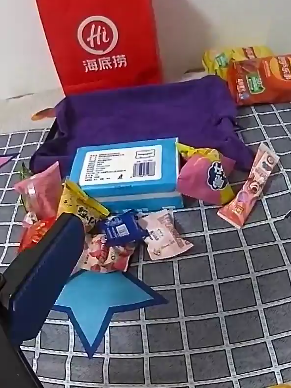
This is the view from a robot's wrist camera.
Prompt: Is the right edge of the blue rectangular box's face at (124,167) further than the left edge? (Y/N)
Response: N

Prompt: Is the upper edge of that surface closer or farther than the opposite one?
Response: Farther.

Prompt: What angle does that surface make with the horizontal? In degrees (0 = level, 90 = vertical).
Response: 4 degrees.

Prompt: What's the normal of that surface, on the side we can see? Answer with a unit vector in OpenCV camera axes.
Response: (-0.20, -0.60, -0.78)

